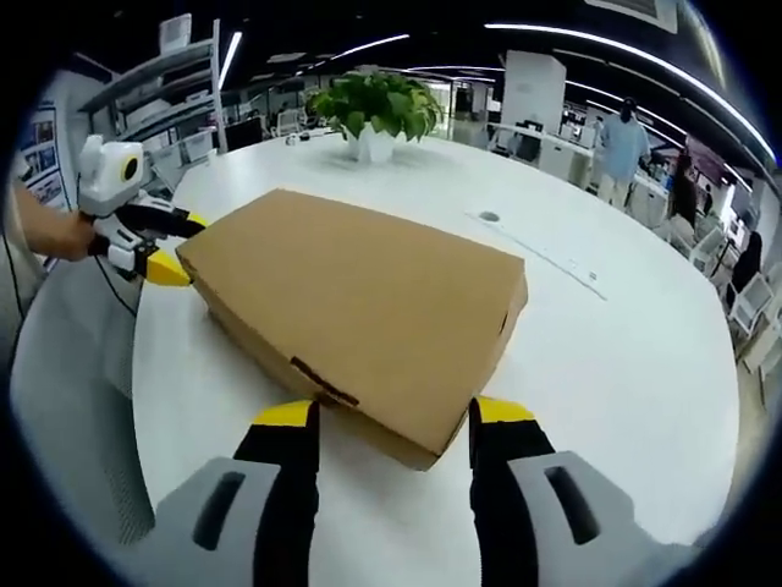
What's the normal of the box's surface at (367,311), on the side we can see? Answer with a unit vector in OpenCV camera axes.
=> x=-0.02, y=-0.72, z=-0.70
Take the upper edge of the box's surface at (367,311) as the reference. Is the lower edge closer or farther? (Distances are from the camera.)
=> Closer.
